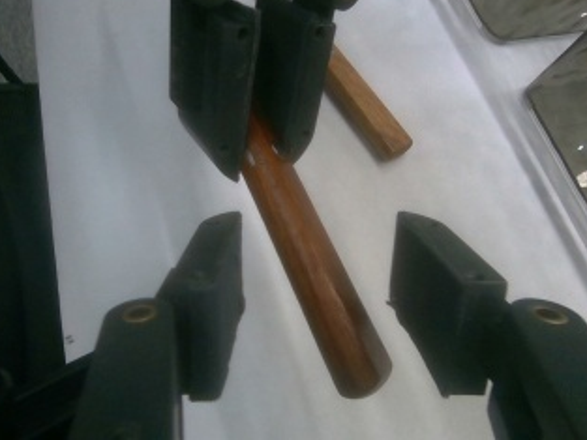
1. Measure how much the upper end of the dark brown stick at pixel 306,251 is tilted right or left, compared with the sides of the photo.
Left by 26°.
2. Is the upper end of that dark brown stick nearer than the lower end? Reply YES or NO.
NO
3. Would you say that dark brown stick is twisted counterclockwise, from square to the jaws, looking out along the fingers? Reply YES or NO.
YES
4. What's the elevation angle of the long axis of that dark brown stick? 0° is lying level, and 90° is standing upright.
7°.
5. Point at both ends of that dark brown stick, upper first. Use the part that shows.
242,121 and 374,391
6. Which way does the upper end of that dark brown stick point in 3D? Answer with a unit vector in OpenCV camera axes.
x=-0.41, y=-0.83, z=0.37
